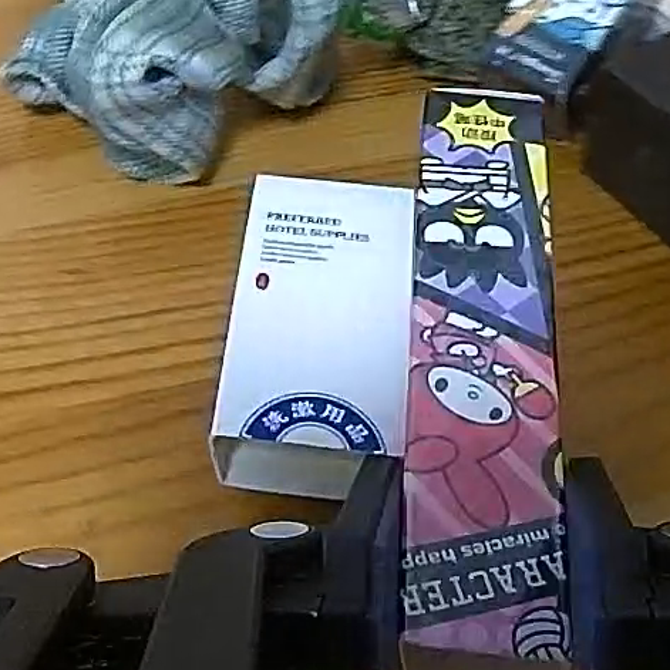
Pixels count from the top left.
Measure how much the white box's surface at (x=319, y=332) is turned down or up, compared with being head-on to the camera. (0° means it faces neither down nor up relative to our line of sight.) Up by 40°.
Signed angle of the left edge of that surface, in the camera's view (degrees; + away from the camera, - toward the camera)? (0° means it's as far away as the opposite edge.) 11
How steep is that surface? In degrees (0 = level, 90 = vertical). 8°.
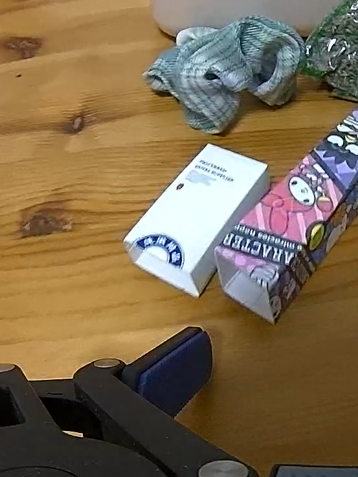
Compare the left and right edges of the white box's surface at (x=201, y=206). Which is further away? The left edge.
